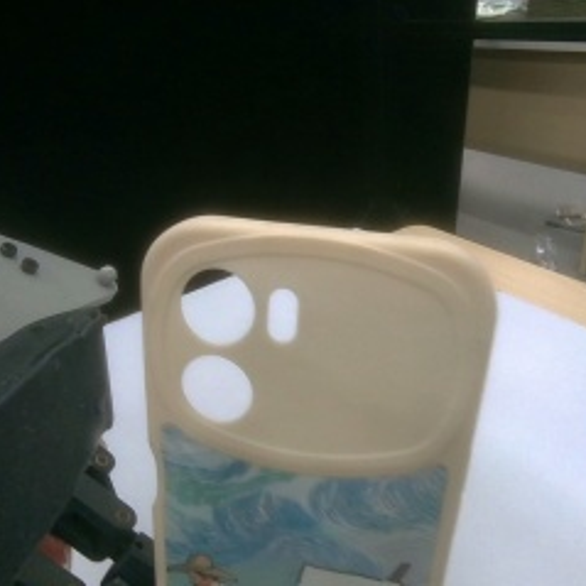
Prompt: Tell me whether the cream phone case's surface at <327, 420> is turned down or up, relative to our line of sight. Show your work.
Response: Normal (right, down, forward): (-0.16, 0.31, -0.94)
Result: down

